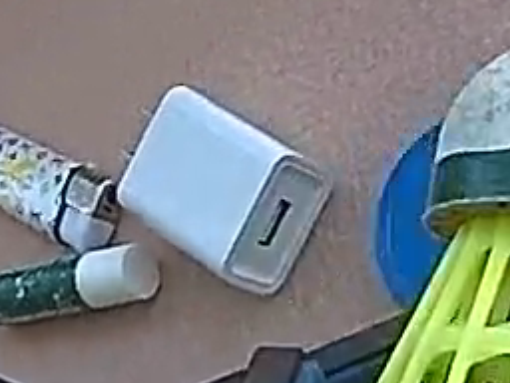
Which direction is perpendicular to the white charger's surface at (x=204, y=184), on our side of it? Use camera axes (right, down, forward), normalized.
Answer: (-0.63, -0.27, -0.73)
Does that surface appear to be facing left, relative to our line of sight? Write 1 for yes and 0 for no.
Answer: 1
